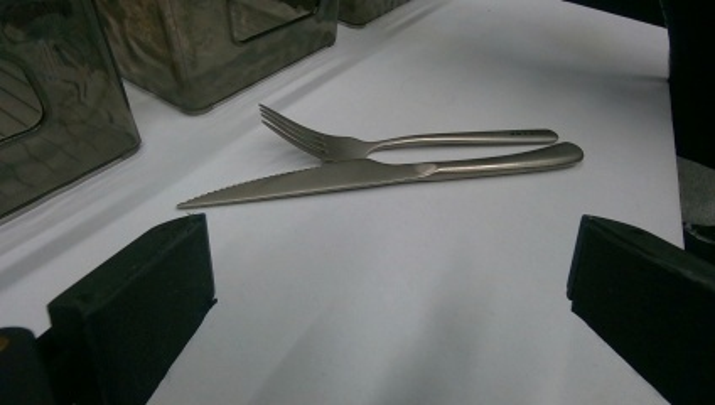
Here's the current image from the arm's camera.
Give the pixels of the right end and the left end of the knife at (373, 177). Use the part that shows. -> (582, 156) and (176, 196)
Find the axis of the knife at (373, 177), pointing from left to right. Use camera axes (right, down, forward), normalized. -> (0.96, -0.11, 0.25)
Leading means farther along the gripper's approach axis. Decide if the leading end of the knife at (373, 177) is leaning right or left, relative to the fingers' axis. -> right
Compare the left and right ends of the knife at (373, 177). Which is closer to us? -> left
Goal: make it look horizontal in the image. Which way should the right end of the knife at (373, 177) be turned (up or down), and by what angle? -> turn it 6° down
